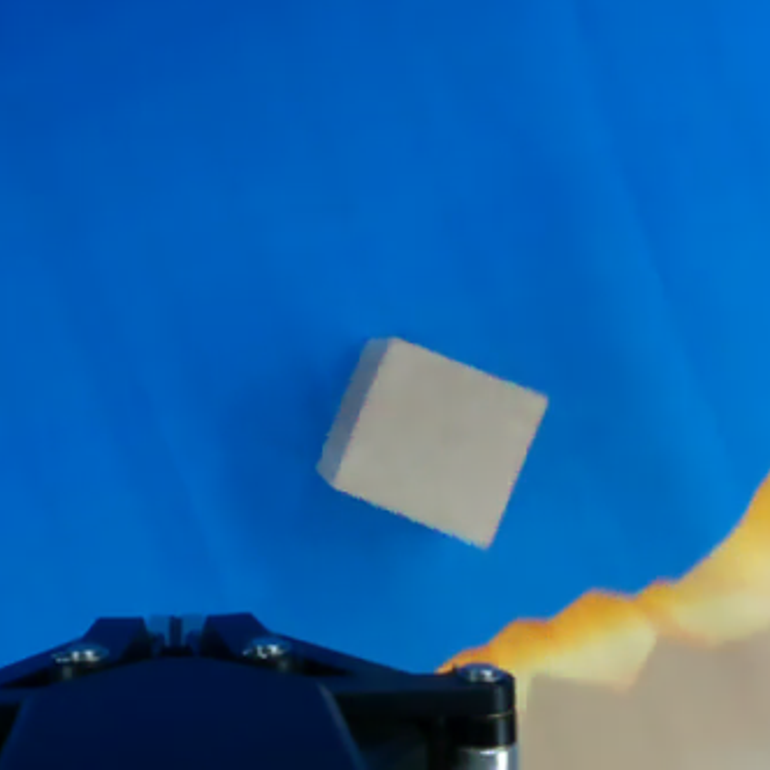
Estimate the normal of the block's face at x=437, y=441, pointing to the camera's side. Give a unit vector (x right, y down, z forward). x=0.09, y=0.02, z=-1.00
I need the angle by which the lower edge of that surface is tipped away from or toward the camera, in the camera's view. away from the camera by 4 degrees
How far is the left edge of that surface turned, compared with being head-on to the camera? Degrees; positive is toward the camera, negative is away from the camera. 8
